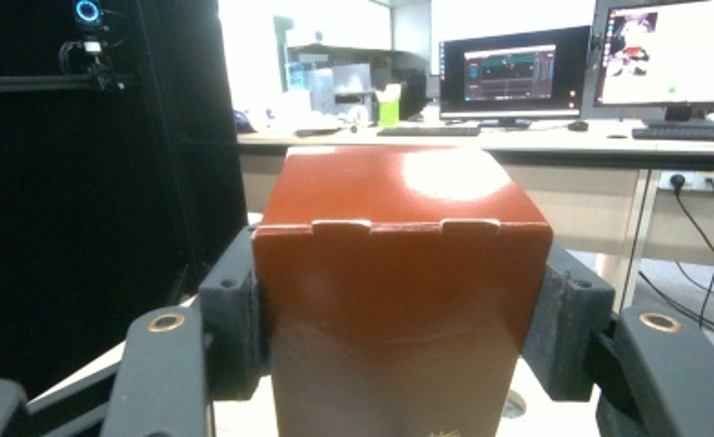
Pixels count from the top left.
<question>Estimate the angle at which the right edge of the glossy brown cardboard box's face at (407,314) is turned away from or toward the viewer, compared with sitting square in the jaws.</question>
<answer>2° away</answer>
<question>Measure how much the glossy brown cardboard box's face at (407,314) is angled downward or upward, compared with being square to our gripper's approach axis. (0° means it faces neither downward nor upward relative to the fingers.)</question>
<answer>6° down</answer>
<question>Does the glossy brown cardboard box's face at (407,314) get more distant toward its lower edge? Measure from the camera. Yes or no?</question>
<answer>Yes</answer>
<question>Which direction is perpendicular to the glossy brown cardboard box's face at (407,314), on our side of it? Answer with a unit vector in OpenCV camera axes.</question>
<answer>[0.05, 0.40, -0.92]</answer>
